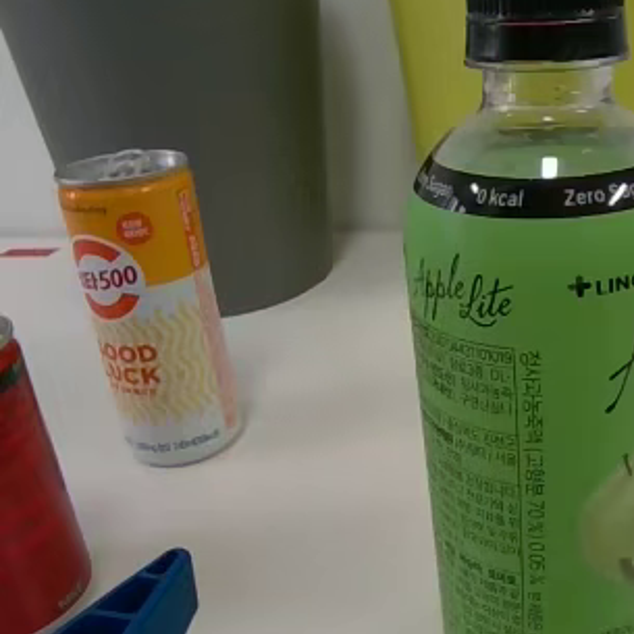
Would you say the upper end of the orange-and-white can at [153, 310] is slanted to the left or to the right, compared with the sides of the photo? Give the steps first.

Ends: upper [113, 152]; lower [193, 461]
Result: Left

